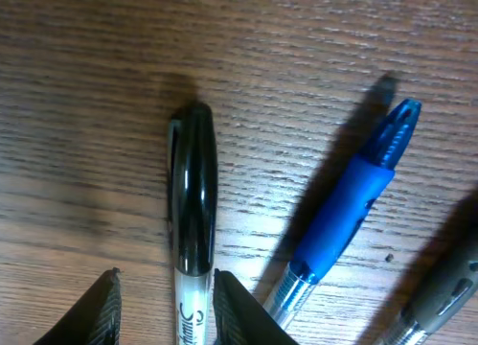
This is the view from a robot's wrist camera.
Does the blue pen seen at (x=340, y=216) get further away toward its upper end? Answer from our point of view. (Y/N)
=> N
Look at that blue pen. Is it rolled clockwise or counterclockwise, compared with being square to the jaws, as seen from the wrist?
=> clockwise
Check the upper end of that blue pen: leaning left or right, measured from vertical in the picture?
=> right
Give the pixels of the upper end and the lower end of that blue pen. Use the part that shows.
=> (x=415, y=100) and (x=272, y=319)
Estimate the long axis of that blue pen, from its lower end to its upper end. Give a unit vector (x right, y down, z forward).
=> [0.37, -0.85, -0.37]
